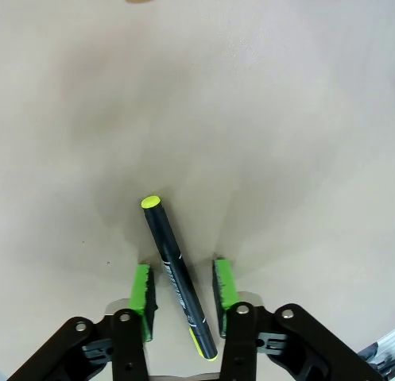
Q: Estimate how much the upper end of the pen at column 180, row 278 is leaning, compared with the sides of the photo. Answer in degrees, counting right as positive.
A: -21
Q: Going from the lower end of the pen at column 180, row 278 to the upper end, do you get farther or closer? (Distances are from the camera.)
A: Closer
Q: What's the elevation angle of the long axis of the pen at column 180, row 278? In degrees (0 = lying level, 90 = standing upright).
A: 1°
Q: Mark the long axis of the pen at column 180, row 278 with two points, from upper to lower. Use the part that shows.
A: column 149, row 196 and column 212, row 360
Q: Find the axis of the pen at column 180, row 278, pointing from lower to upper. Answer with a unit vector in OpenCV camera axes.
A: (-0.26, -0.88, -0.38)
